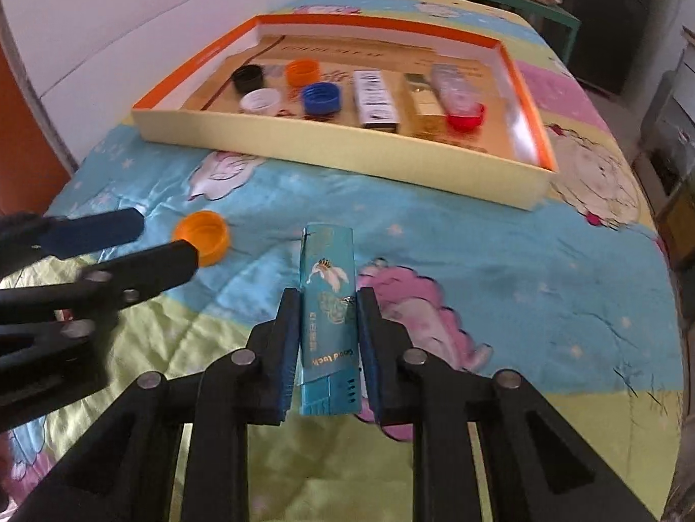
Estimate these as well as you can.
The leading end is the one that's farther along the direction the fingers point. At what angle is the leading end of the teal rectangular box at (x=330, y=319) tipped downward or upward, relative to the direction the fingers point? 42 deg upward
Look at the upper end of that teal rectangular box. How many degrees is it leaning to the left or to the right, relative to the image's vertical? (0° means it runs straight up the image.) 1 deg to the left
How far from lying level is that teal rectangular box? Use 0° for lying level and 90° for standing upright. 5 deg
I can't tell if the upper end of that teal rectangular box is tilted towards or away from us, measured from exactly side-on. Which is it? away from us
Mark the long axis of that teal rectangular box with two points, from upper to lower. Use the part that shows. (x=329, y=223) and (x=330, y=415)
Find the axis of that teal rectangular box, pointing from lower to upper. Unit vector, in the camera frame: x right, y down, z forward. x=-0.04, y=-0.91, z=0.42
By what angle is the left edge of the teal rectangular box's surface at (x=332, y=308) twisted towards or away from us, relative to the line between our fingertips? 7 deg towards us
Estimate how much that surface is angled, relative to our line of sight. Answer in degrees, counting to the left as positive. -8
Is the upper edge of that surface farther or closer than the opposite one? farther
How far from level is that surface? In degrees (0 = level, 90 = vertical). 10 deg
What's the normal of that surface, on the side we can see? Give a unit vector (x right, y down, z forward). x=0.17, y=-0.44, z=-0.88
